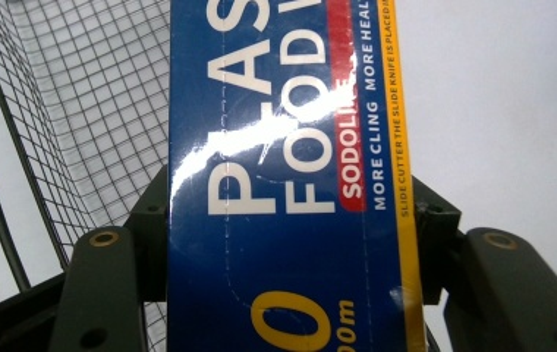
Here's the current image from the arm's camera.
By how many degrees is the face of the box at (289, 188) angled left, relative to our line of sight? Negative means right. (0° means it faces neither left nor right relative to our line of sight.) -3
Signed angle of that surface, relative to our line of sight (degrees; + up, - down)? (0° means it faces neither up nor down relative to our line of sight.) 5
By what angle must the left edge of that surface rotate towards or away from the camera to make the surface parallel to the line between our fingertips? Turn it 5° towards the camera.
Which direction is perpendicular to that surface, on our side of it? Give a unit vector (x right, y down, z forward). x=0.02, y=-0.13, z=-0.99
